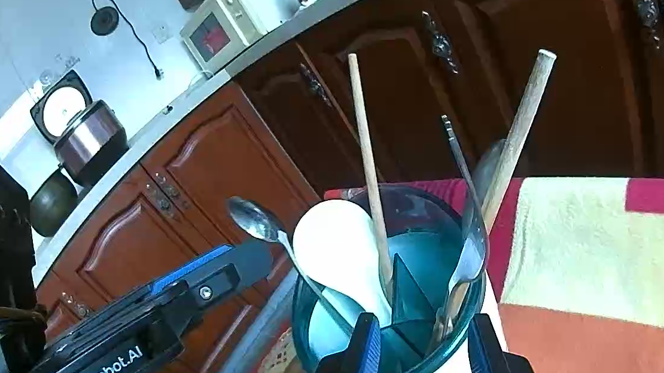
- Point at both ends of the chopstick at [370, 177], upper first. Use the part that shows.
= [352, 52] and [392, 301]
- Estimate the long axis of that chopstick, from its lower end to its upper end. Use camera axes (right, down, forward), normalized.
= [-0.18, -0.98, -0.04]
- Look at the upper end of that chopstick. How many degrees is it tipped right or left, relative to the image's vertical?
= left by 9 degrees
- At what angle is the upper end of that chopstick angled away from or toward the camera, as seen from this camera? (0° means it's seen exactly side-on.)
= toward by 2 degrees
